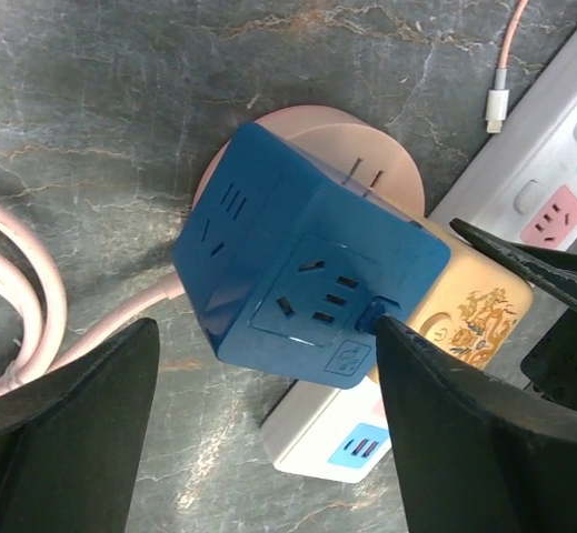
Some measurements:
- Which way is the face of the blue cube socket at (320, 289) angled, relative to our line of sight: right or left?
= right
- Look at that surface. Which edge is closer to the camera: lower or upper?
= upper
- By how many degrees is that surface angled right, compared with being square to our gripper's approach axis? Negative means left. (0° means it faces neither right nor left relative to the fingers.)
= 20
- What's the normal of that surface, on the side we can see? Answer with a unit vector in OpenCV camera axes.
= x=0.36, y=0.48, z=-0.80
